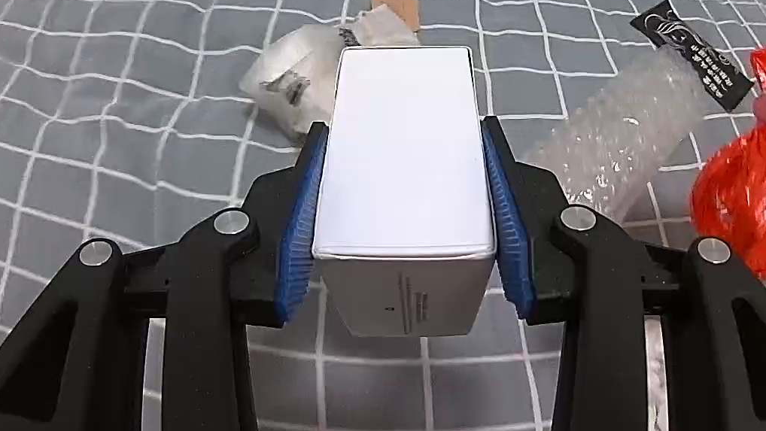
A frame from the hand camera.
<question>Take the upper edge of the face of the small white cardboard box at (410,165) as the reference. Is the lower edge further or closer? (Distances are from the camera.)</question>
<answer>closer</answer>
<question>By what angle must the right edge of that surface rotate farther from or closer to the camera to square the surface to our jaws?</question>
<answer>turn it 2° farther from the camera</answer>
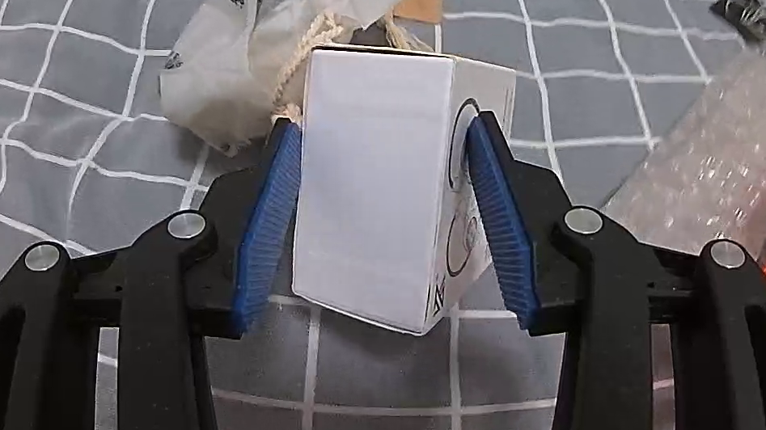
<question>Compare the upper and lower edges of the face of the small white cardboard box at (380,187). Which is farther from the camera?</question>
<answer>the lower edge</answer>
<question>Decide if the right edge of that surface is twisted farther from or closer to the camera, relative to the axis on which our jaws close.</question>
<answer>closer to the camera</answer>
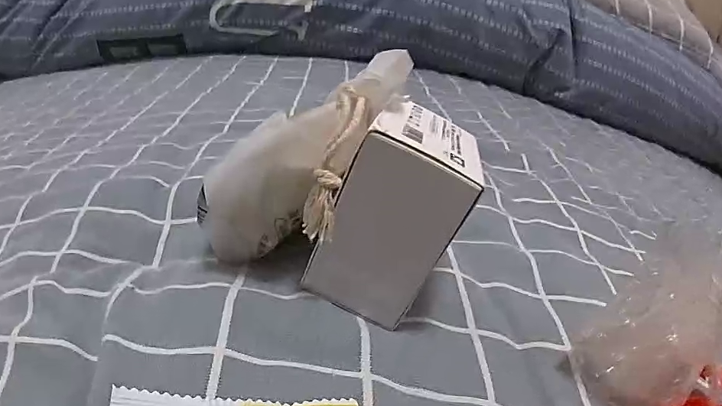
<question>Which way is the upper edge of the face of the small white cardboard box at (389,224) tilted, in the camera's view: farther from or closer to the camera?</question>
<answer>closer to the camera</answer>
